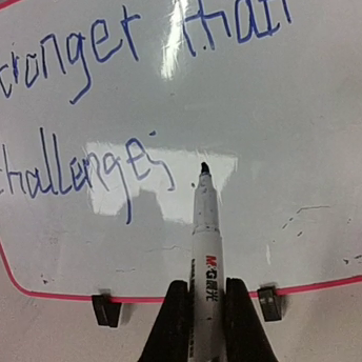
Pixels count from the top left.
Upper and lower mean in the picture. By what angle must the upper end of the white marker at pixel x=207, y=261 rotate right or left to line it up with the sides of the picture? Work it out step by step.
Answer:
Ends: upper x=205, y=162; lower x=208, y=361
Result: Turn it 1° right.
